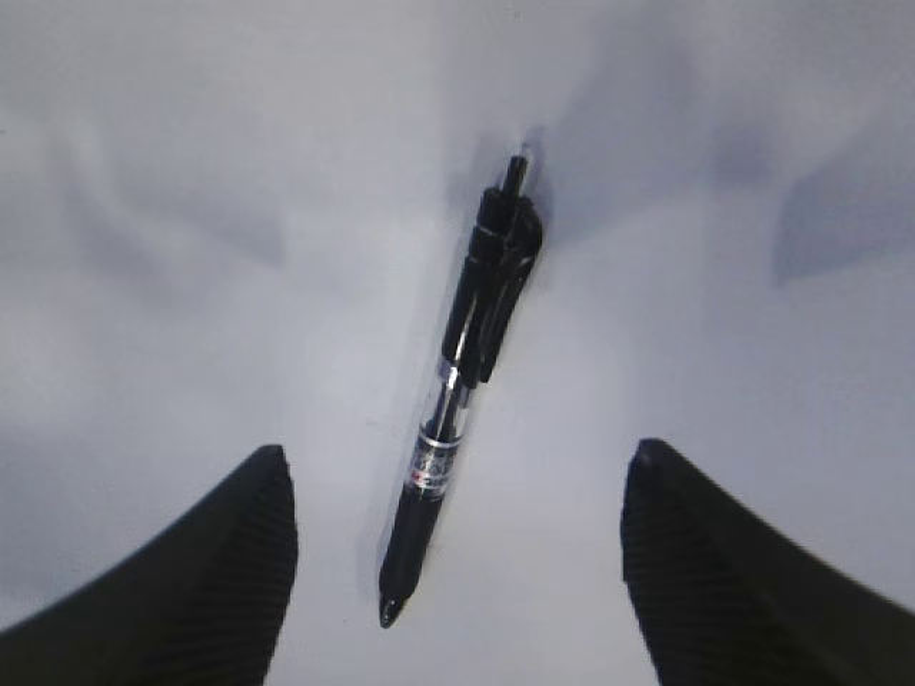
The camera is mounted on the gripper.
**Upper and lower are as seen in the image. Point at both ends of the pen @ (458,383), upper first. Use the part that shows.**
(532,158) and (379,625)

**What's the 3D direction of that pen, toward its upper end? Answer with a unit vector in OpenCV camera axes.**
[0.27, -0.85, -0.44]

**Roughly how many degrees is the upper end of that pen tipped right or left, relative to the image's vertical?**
18° right

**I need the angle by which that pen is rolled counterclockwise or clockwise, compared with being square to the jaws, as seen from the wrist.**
15° clockwise

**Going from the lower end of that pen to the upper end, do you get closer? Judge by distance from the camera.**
Yes

